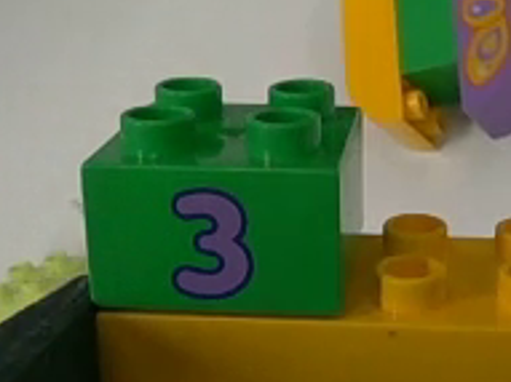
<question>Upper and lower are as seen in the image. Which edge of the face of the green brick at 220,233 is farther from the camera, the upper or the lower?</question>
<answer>lower</answer>
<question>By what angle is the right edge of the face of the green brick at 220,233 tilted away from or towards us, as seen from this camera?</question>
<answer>towards by 13°</answer>
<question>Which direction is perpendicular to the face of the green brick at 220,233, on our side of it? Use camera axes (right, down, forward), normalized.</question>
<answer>(-0.18, 0.32, -0.93)</answer>
